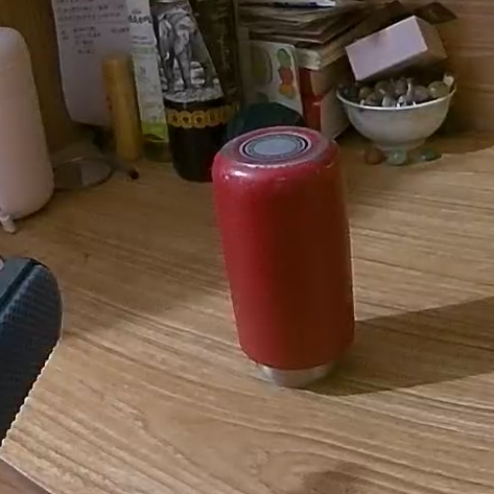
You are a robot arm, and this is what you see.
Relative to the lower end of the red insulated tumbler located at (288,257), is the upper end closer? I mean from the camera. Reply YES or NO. YES
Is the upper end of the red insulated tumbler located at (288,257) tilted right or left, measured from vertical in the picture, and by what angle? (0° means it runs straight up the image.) 7 deg left.
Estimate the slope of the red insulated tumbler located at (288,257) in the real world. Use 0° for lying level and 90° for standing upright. 87 deg.
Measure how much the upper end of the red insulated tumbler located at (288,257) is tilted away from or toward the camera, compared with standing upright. 3 deg away from the camera.
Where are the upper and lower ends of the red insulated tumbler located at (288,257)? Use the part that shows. (272,127) and (305,386)
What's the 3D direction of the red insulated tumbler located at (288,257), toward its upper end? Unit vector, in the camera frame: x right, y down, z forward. (-0.13, -0.87, -0.47)
